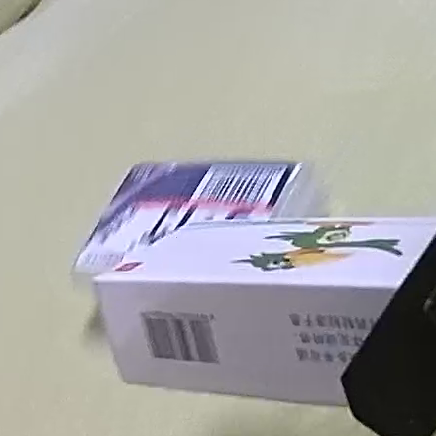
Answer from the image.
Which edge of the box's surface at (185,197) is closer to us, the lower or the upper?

Lower

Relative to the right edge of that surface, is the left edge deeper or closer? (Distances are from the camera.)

Deeper

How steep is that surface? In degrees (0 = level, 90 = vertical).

4 deg

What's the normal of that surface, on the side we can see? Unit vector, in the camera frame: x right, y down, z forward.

x=-0.43, y=-0.68, z=-0.59

